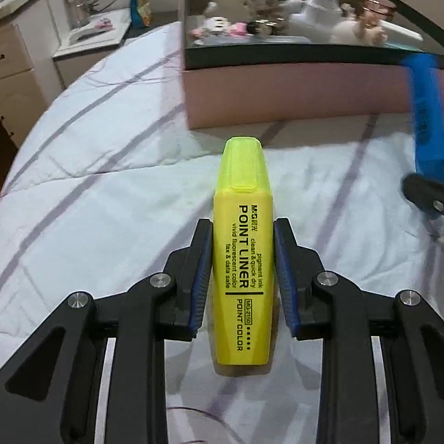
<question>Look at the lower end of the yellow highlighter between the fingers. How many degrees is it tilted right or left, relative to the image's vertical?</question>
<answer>0°.</answer>
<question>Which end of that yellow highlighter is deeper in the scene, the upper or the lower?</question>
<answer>The upper end.</answer>
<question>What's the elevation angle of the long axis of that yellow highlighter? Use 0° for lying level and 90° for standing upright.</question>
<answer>13°.</answer>
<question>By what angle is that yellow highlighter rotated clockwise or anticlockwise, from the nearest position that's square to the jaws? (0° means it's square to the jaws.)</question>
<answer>1° clockwise.</answer>
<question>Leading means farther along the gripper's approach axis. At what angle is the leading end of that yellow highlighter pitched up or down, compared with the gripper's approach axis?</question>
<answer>46° up.</answer>
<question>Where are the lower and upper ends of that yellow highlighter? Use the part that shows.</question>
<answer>column 242, row 375 and column 244, row 136</answer>
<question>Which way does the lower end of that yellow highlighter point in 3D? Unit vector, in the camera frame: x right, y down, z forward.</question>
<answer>[-0.03, 0.97, -0.26]</answer>
